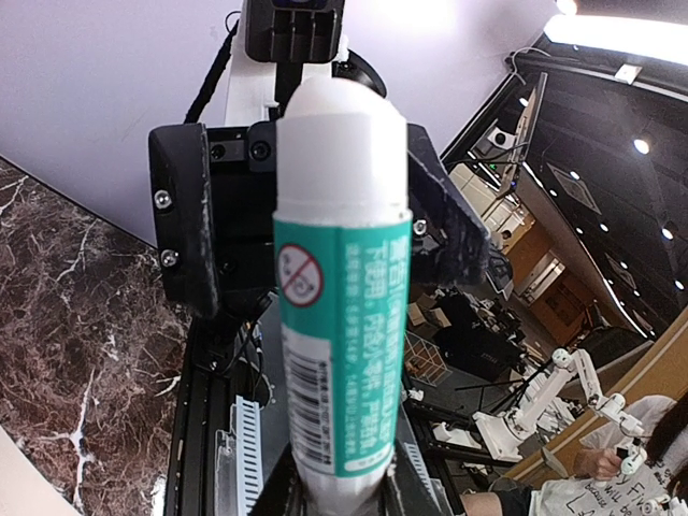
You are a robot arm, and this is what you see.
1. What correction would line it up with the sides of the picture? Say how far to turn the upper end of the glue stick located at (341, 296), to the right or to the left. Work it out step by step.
Ends: upper (342, 77); lower (339, 514)
Result: 0 deg
